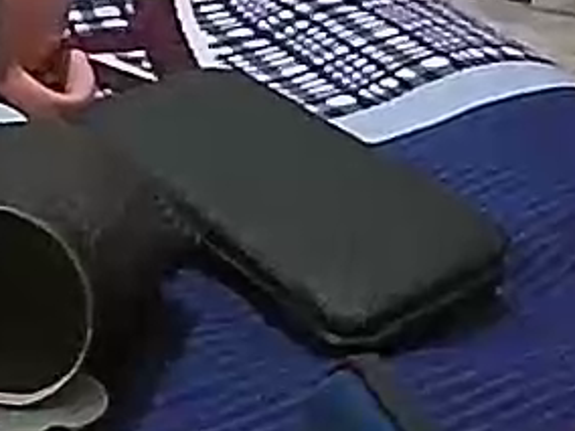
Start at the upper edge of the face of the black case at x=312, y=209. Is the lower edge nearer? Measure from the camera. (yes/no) Yes.
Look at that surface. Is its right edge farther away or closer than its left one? Farther away.
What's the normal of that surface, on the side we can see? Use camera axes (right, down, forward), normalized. [0.10, -0.83, -0.55]
